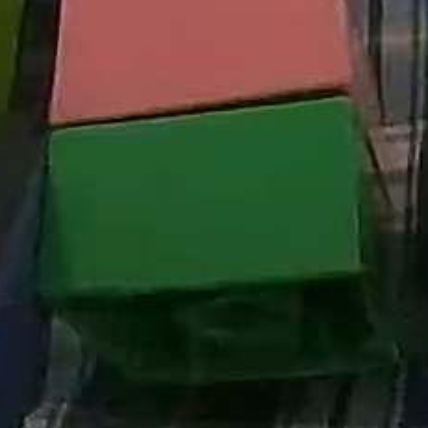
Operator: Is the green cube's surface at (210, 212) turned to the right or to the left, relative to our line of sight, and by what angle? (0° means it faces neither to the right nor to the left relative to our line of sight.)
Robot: 16 deg left
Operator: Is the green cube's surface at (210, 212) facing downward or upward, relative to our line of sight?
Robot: up
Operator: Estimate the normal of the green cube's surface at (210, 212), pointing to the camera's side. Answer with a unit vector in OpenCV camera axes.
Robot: [-0.25, -0.42, -0.87]
